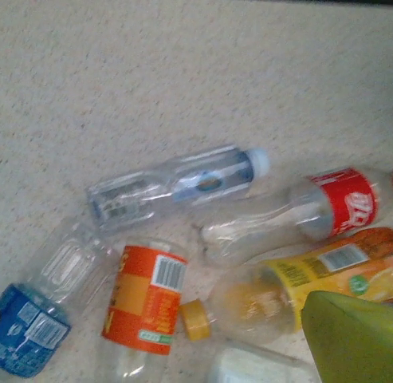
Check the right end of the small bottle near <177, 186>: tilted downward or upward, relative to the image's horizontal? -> Up.
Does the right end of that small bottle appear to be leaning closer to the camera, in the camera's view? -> No.
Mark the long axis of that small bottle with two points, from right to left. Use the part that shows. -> <267, 159> and <91, 211>
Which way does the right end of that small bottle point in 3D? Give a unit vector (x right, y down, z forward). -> (0.90, -0.28, 0.34)
